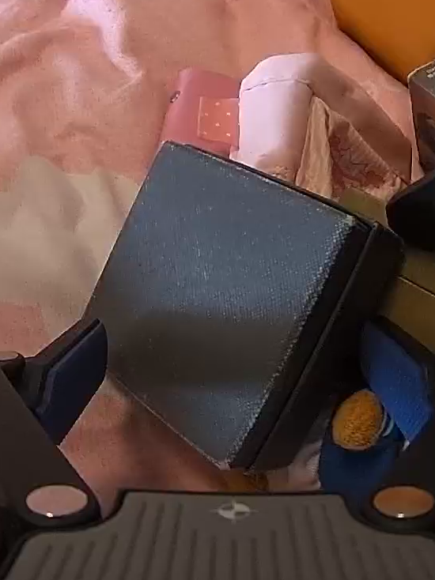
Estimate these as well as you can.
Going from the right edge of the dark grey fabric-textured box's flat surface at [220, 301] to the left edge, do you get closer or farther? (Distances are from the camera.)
farther
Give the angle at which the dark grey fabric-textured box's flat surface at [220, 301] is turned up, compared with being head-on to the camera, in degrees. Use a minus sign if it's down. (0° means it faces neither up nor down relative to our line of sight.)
9
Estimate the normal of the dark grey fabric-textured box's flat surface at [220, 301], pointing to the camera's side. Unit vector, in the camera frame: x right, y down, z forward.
(-0.57, -0.15, -0.81)
